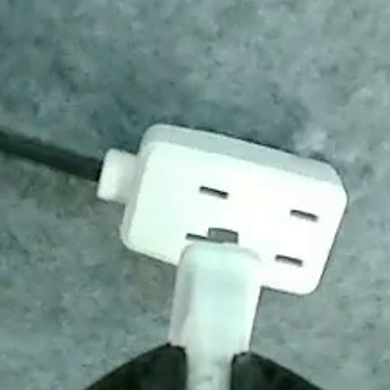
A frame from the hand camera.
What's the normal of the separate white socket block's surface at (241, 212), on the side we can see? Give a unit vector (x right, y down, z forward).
x=-0.05, y=0.35, z=-0.94
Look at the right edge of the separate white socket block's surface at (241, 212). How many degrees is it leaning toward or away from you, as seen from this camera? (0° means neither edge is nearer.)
0°
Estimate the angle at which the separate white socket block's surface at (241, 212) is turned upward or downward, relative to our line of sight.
22° down
